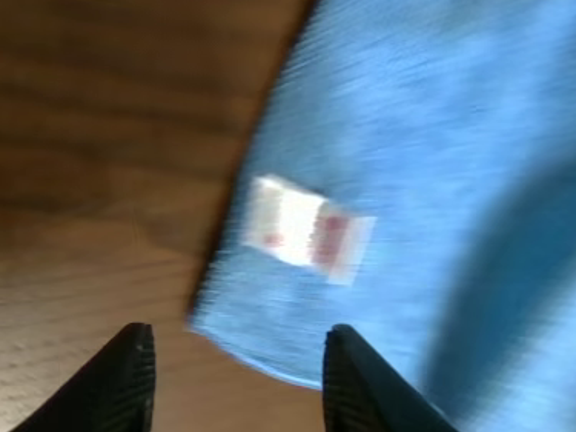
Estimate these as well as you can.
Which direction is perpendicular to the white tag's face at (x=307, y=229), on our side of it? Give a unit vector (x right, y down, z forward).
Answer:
(0.52, 0.16, -0.84)
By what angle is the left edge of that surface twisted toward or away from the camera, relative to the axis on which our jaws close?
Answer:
25° toward the camera
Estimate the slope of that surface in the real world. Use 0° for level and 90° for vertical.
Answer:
2°
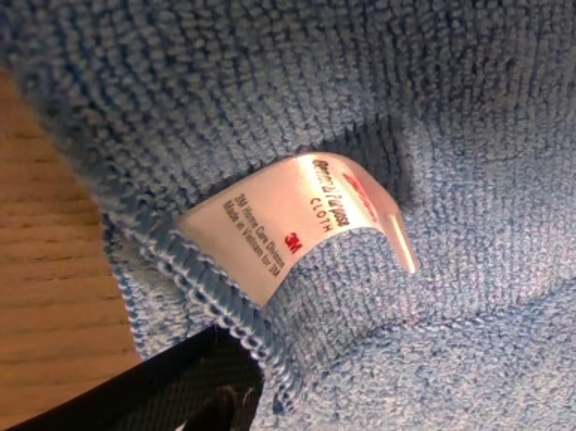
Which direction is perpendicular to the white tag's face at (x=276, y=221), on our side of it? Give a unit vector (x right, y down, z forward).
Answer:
(0.07, 0.55, -0.83)
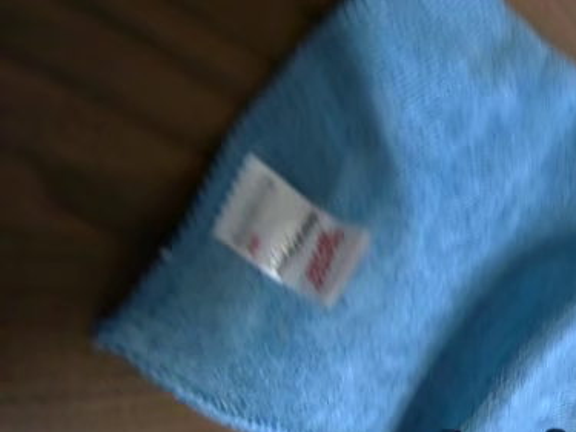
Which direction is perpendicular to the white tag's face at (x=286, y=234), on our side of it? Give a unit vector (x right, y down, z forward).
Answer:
(0.52, 0.10, -0.85)
